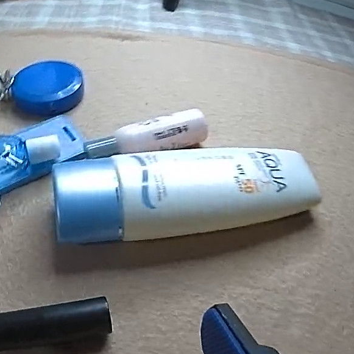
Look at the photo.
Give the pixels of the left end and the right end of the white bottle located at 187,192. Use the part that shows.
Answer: 53,204 and 319,181
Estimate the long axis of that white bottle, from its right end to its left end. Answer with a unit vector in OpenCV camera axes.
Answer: [-0.95, 0.08, -0.32]
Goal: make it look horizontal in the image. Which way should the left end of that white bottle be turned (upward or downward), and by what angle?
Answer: turn it upward by 5 degrees
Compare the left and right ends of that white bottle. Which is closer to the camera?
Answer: the left end
